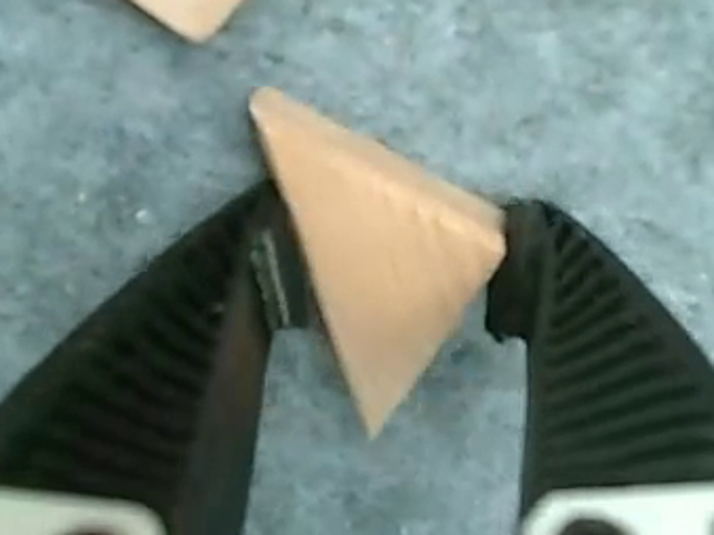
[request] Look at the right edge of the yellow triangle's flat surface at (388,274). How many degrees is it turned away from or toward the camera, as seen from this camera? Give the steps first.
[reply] Normal (right, down, forward): (-0.11, 0.55, -0.83)
Result: 5 deg toward.
